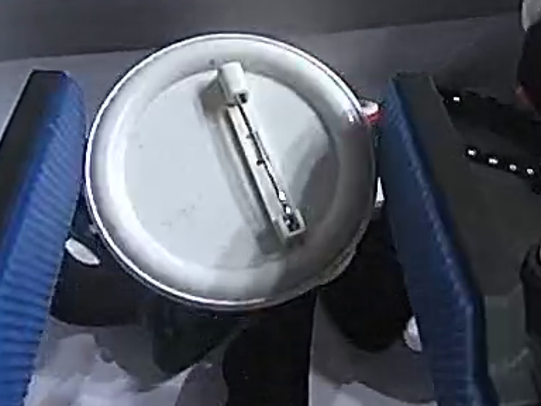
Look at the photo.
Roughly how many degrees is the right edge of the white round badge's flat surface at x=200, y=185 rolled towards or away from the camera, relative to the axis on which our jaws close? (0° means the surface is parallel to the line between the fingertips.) away by 3 degrees
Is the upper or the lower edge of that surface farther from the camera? upper
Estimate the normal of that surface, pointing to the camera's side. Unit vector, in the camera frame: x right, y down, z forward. [0.10, -0.21, -0.97]
